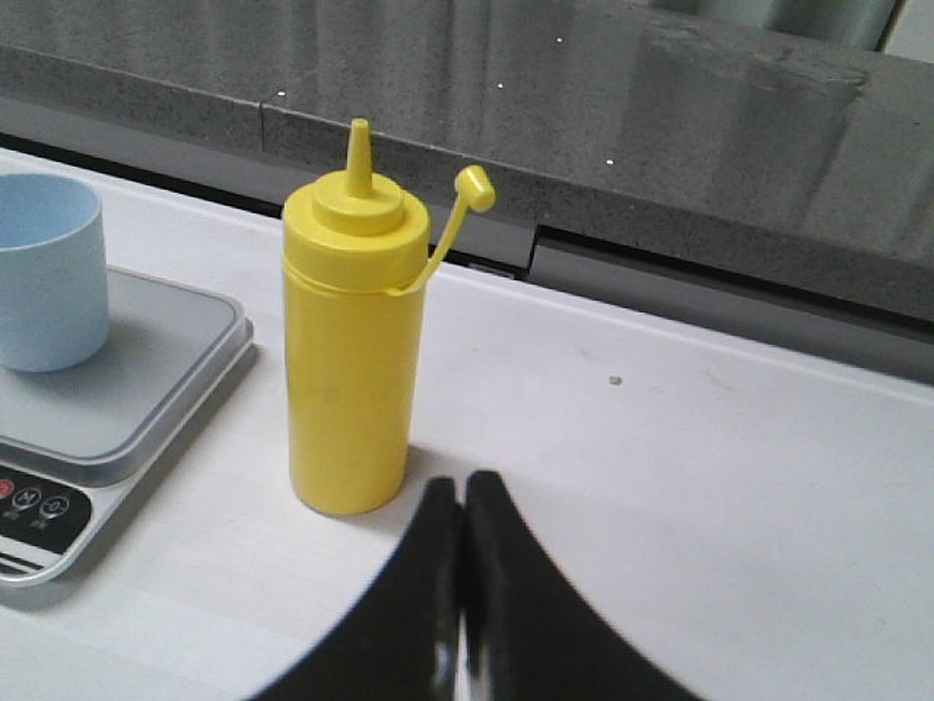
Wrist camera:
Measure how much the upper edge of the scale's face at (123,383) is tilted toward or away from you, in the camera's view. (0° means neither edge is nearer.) 47° away.
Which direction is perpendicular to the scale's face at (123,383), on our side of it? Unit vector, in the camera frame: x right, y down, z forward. [0.13, -0.75, -0.65]
